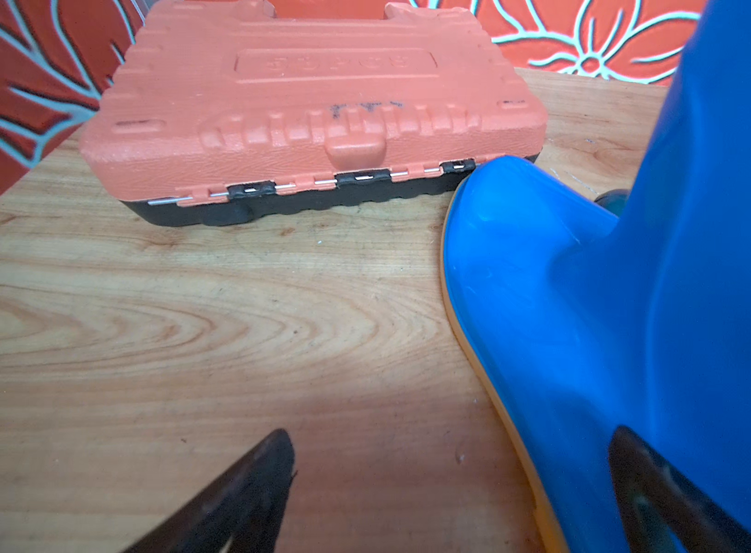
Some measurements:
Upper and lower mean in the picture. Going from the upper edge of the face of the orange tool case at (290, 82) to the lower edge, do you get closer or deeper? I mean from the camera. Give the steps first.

Normal (right, down, forward): x=-0.08, y=-0.52, z=-0.85
Result: closer

